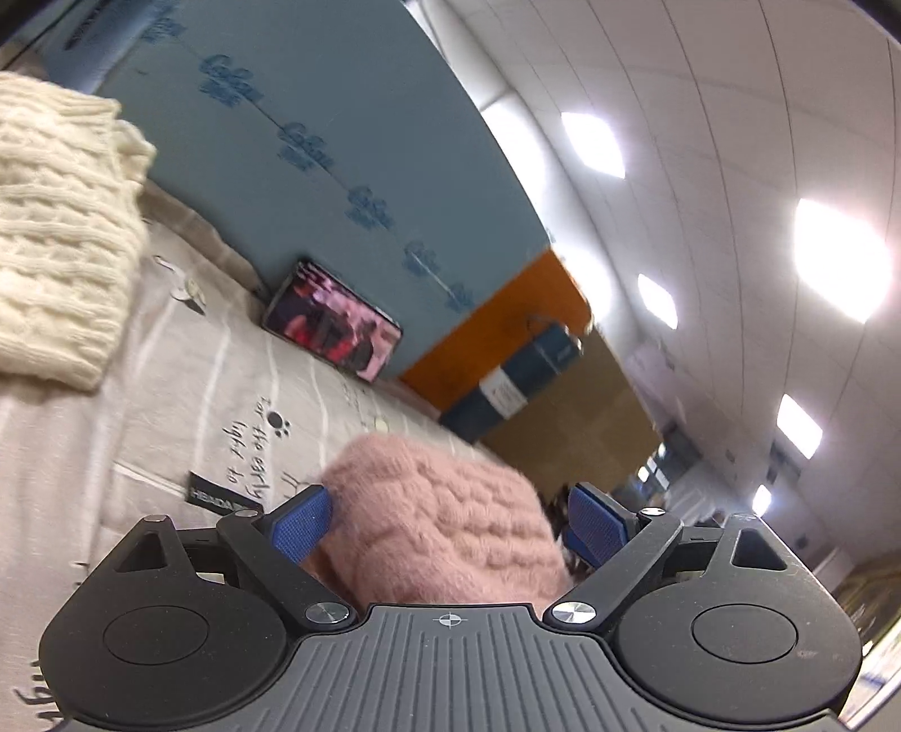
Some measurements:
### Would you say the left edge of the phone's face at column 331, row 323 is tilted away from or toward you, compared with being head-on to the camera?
Toward me.

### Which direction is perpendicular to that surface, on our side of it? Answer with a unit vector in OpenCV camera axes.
x=0.72, y=0.33, z=-0.61

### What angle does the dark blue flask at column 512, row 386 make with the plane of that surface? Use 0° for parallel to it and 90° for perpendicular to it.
24°.

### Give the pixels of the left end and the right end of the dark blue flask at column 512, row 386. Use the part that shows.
column 452, row 438 and column 573, row 334

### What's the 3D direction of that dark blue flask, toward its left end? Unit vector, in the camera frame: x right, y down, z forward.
x=-0.74, y=0.66, z=0.15

